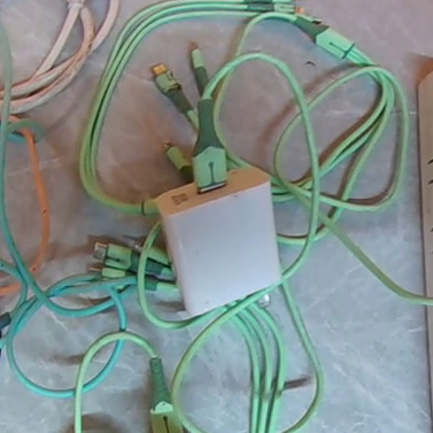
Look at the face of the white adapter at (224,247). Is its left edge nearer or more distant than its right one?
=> Nearer.
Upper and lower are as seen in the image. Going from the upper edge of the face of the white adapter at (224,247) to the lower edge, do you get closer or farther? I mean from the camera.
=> Farther.
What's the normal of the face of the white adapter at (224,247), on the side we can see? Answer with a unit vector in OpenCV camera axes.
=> x=0.31, y=0.25, z=-0.92
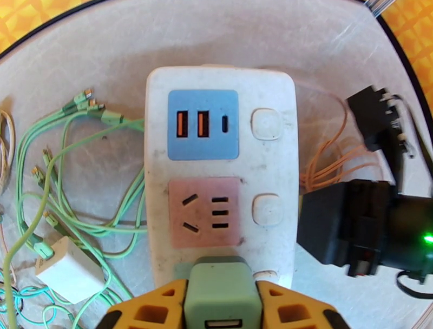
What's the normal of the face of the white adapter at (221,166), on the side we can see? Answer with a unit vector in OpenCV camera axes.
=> x=0.13, y=-0.02, z=-0.99
